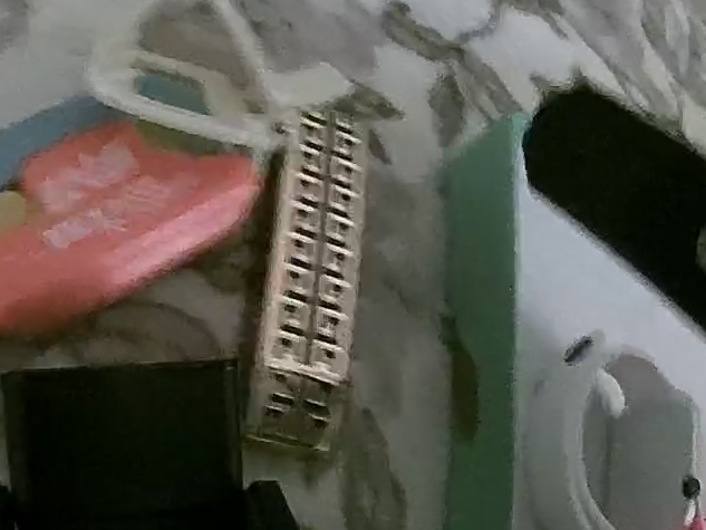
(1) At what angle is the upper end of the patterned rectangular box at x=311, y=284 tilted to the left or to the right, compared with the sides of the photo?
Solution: to the right by 8°
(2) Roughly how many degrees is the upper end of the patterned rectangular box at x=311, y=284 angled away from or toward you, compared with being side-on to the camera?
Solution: away from me by 22°
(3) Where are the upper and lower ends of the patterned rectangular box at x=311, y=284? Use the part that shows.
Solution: x=332, y=109 and x=281, y=457
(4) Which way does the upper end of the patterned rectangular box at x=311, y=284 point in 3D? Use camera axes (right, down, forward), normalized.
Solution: x=0.12, y=-0.92, z=0.38
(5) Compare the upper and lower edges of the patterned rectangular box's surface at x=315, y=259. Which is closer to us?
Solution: the lower edge
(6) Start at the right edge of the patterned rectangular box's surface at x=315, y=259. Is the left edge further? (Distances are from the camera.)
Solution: no
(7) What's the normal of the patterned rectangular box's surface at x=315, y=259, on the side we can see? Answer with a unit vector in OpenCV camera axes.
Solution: x=0.52, y=-0.28, z=-0.81
